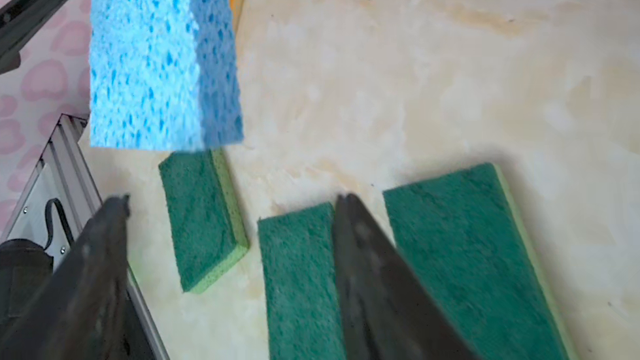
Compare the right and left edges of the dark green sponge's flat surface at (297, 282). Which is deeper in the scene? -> The left edge.
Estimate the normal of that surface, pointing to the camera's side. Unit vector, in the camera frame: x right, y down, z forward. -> (-0.57, -0.10, -0.82)
